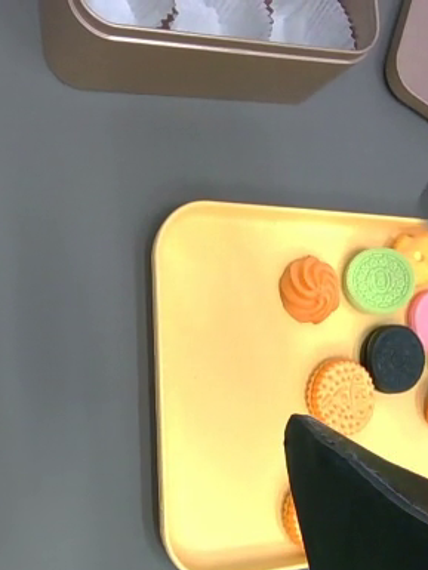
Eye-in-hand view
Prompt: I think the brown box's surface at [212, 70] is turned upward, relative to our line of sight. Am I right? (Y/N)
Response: N

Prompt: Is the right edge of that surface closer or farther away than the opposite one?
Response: Farther away

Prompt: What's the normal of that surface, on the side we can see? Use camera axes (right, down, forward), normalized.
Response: [0.13, 0.98, -0.14]

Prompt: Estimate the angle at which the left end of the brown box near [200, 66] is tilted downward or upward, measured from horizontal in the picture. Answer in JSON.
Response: {"direction": "up", "degrees": 4}

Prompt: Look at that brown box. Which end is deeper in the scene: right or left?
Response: The right end

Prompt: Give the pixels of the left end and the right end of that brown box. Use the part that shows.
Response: [40, 55] and [367, 79]

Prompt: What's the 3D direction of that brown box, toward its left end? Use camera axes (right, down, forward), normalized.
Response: [-0.89, 0.04, -0.46]

